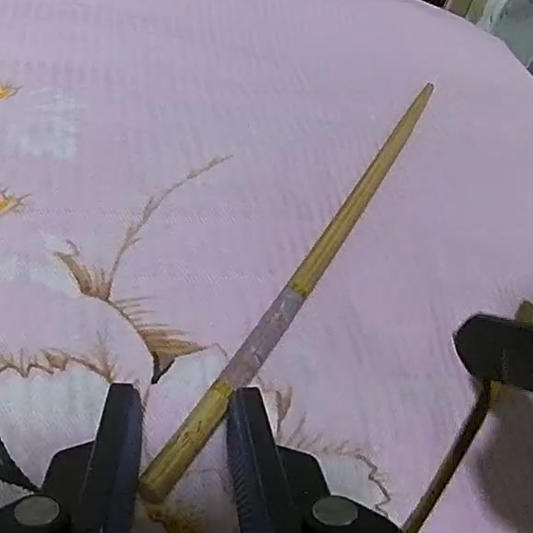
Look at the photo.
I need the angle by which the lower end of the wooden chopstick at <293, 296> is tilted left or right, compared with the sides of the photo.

35° left

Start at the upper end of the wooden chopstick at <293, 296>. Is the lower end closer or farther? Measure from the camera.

closer

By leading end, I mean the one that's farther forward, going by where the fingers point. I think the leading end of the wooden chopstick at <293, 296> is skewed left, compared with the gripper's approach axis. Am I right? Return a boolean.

false

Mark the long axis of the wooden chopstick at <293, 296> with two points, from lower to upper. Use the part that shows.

<141, 500> and <432, 83>

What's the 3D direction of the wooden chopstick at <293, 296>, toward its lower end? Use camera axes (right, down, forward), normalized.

x=-0.47, y=0.59, z=-0.66

